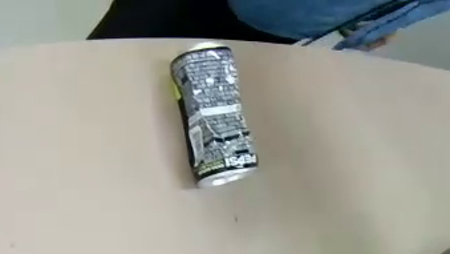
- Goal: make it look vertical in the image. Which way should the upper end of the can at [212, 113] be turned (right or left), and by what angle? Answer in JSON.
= {"turn": "right", "degrees": 14}
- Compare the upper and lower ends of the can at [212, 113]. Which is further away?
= upper
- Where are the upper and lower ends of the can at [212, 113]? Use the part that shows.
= [195, 45] and [229, 182]
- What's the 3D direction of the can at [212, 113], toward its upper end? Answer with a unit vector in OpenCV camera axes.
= (-0.25, -0.95, 0.20)
